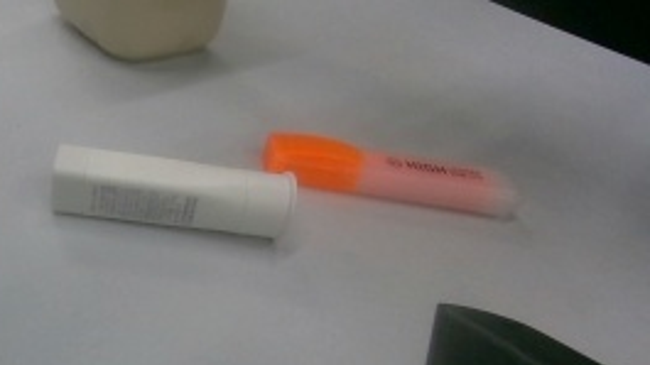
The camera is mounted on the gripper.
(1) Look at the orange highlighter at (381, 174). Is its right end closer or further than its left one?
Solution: further
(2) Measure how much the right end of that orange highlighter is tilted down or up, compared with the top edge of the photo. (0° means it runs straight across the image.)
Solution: down by 12°
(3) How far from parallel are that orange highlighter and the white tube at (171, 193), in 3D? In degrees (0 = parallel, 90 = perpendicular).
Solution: 5°
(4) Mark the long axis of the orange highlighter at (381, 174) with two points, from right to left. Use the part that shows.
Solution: (516, 203) and (265, 149)
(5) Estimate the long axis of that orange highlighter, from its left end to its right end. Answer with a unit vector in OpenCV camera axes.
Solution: x=0.91, y=0.23, z=0.35
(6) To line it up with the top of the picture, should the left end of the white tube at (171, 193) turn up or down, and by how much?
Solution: turn it down by 7°
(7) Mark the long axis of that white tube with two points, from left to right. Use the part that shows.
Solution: (52, 179) and (293, 208)
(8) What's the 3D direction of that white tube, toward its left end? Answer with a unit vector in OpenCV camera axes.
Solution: x=-0.92, y=-0.15, z=-0.35
